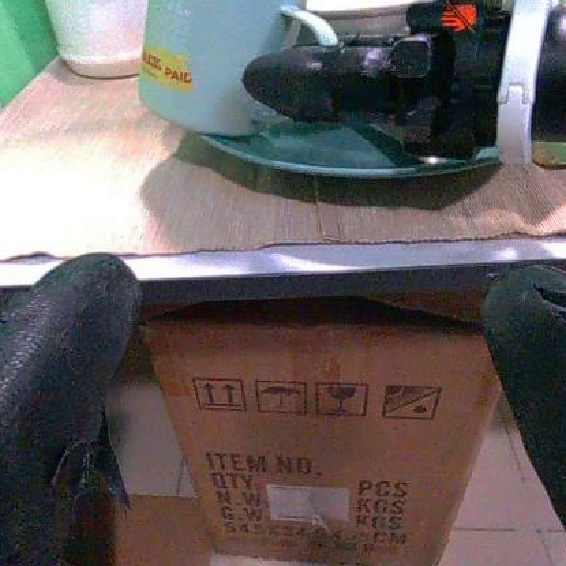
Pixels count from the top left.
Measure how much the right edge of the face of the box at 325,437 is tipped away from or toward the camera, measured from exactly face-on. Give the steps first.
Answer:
Normal (right, down, forward): [-0.08, 0.72, -0.69]
Result: 4 deg toward
